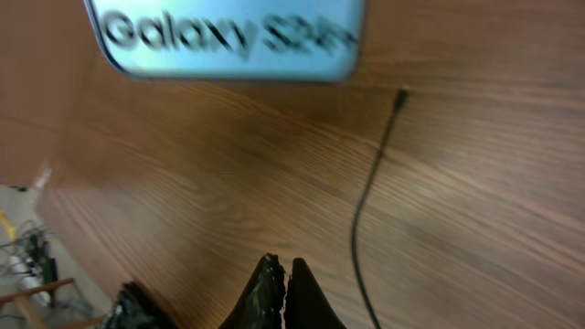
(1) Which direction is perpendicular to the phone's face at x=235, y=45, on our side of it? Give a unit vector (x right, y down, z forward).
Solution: [0.08, 0.50, -0.86]
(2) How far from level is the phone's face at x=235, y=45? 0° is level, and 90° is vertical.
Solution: 50°
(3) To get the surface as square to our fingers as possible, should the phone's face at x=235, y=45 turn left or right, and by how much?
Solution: turn it left by 4°
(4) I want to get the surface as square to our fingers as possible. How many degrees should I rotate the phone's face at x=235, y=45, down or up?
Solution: turn it up by 5°
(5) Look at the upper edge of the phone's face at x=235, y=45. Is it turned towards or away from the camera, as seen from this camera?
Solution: towards
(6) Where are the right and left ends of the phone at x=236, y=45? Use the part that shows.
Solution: x=361, y=46 and x=95, y=46
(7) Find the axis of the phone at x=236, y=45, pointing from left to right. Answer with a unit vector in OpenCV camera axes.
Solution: [1.00, -0.03, 0.08]
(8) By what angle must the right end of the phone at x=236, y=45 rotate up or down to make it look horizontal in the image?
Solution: 0°
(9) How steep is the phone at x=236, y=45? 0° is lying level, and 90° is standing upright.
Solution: 30°
